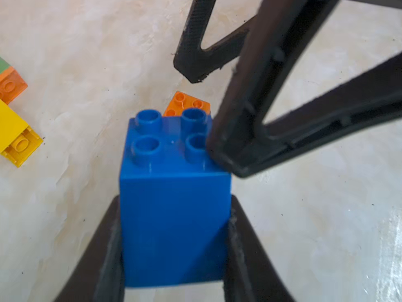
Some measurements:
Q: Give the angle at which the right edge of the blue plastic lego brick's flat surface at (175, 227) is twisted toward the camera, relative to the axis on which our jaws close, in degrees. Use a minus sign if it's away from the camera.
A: -4
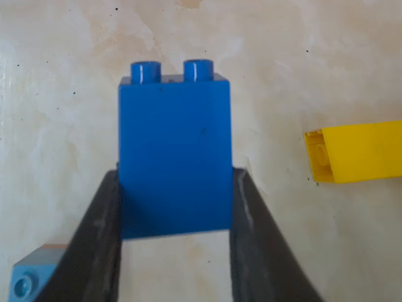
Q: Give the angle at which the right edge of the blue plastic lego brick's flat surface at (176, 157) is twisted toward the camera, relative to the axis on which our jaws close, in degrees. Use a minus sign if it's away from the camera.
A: -4
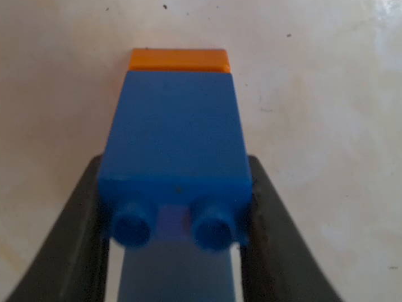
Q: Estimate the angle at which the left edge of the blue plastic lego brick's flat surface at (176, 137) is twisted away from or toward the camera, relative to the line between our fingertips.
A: 1 degree toward
